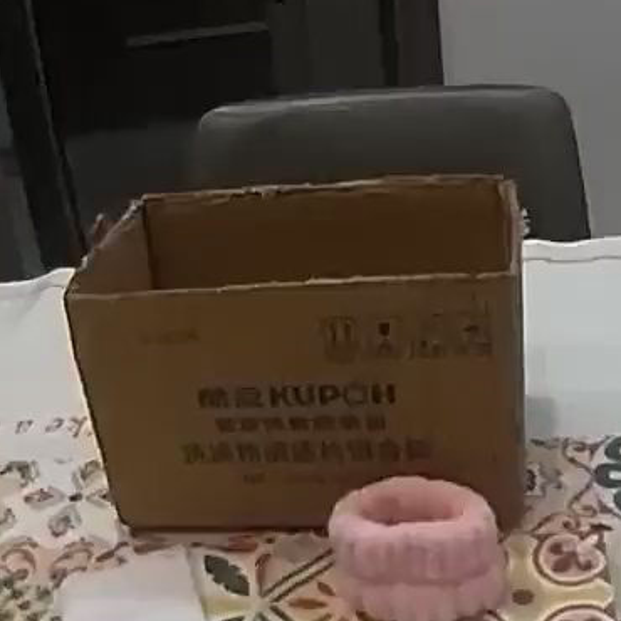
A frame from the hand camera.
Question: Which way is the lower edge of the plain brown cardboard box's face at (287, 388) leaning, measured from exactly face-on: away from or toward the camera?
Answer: away

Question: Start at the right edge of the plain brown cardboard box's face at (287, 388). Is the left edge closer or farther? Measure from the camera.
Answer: farther

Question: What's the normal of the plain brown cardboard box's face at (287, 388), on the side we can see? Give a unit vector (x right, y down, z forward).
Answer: (-0.16, 0.46, -0.87)

